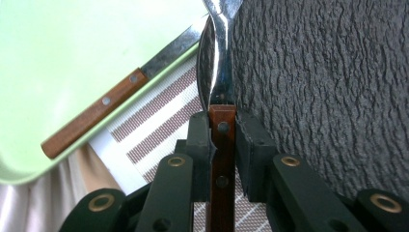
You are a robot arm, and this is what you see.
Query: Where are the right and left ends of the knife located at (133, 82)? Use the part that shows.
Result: (211, 20) and (45, 154)
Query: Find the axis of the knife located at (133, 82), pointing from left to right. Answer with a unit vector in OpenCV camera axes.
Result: (0.73, -0.66, 0.17)
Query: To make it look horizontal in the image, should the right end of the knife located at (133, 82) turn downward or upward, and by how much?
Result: turn it 39 degrees down
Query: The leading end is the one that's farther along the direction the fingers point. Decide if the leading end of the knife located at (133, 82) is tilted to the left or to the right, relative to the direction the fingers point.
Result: right
